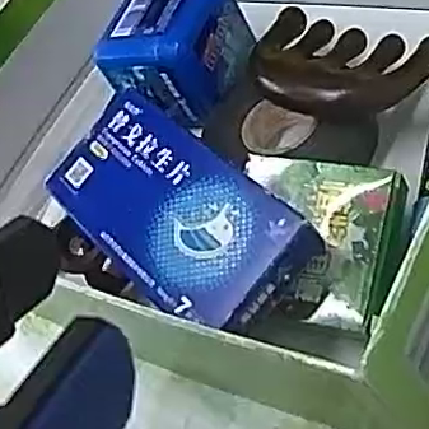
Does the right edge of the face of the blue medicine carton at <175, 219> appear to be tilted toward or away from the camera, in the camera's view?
toward
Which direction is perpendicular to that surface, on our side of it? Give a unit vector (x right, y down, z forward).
x=-0.44, y=-0.42, z=-0.79
